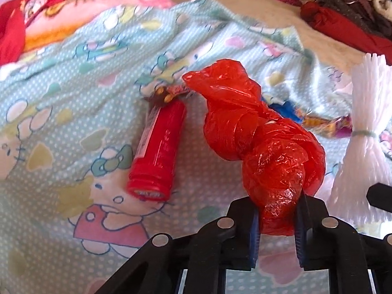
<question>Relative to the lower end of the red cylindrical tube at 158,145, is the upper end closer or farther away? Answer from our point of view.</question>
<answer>farther away</answer>
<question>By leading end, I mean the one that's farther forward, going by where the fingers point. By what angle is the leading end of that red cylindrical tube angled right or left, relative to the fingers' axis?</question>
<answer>left by 8 degrees</answer>
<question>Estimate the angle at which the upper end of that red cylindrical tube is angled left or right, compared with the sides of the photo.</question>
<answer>right by 13 degrees</answer>
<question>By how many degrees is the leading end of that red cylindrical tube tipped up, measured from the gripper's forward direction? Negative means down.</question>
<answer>37</answer>
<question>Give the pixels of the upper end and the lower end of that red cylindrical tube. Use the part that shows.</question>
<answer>174,90 and 148,202</answer>
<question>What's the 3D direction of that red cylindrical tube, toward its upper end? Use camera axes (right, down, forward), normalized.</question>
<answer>x=0.11, y=-0.83, z=0.55</answer>
